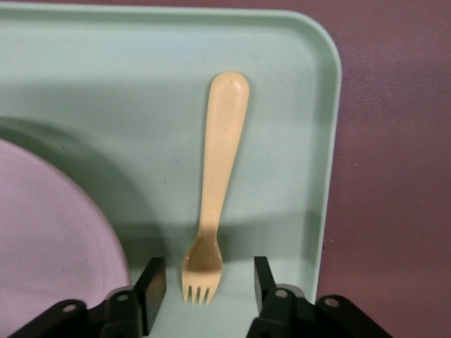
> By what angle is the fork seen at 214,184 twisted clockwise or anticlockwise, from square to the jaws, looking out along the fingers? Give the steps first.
Ends: lower 197,303; upper 231,71
Axis, upper to lower (right, down, forward): x=-0.15, y=0.96, z=0.26
Fingers: x=0.00, y=-0.11, z=0.99
Result: 9 degrees clockwise
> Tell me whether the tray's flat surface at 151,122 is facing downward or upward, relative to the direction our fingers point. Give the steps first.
Normal (right, down, forward): x=0.03, y=0.26, z=-0.97
Fingers: x=0.00, y=-0.11, z=0.99
Result: down
